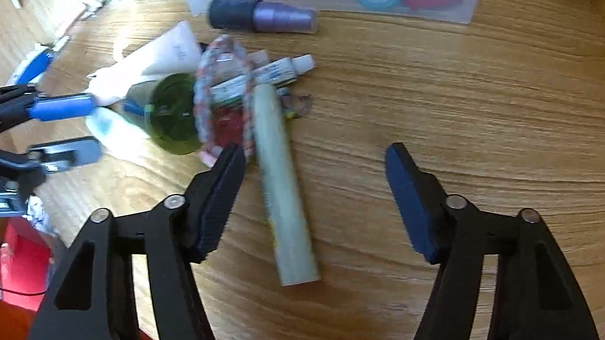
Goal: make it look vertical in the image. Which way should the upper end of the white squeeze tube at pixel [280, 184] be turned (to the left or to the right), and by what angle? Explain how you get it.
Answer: Ends: upper [262, 83]; lower [303, 283]
Result: Turn it right by 12 degrees
